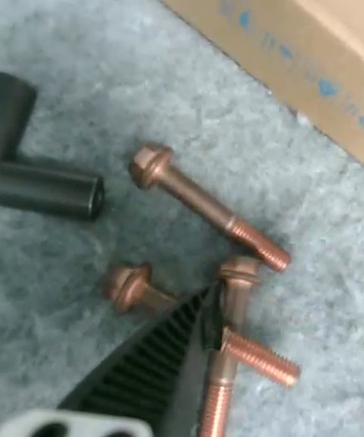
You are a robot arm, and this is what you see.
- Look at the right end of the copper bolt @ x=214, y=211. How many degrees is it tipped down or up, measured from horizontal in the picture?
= Down by 36 deg
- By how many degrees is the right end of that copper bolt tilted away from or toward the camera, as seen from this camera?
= Toward by 4 deg
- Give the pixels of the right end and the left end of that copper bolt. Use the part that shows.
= x=288, y=264 and x=136, y=154
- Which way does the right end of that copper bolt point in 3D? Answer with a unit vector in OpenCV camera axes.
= (0.80, 0.59, -0.11)
